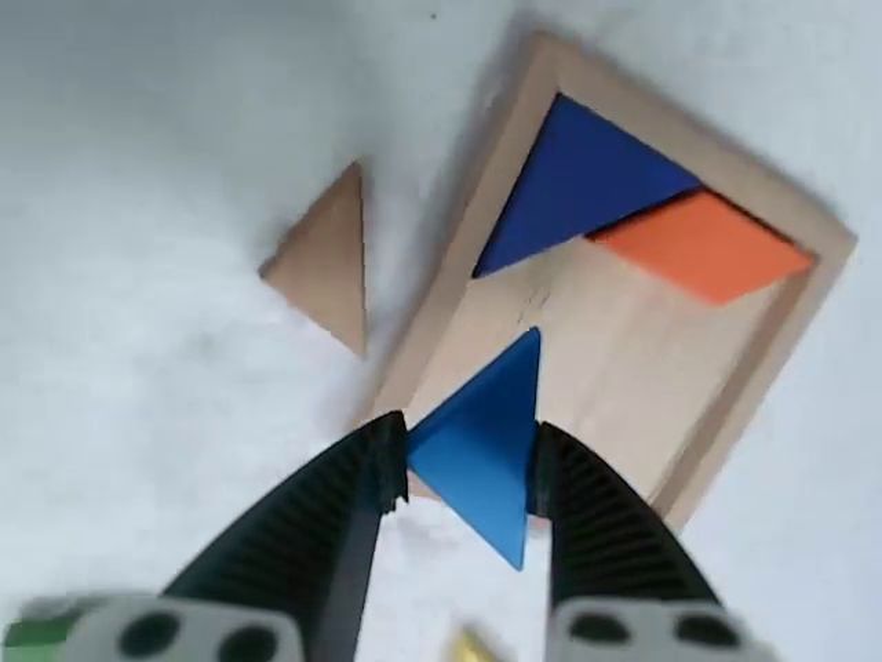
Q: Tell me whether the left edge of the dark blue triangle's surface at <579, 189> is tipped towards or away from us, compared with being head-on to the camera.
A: towards
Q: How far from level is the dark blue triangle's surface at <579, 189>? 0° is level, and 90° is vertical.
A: 2 degrees
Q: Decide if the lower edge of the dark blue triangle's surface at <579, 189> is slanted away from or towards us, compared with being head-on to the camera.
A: away
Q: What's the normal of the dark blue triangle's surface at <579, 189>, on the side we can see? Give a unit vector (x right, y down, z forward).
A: (0.29, 0.39, -0.87)
